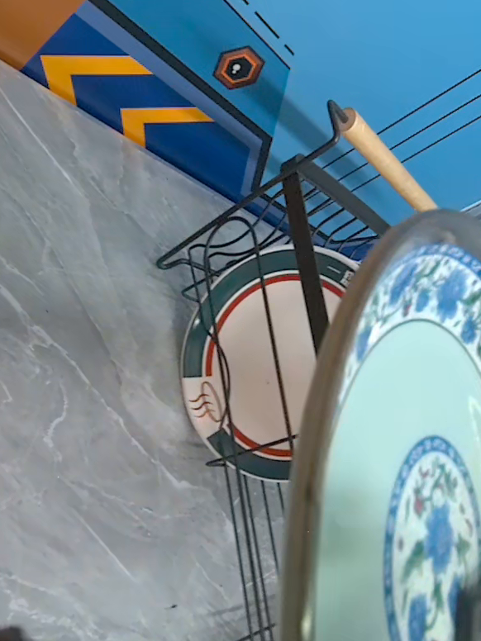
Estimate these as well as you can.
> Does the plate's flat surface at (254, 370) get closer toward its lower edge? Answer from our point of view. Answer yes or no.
Yes.
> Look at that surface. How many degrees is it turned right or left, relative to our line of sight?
Left by 12°.
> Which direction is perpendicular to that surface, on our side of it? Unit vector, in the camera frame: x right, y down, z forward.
[-0.22, -0.24, -0.94]
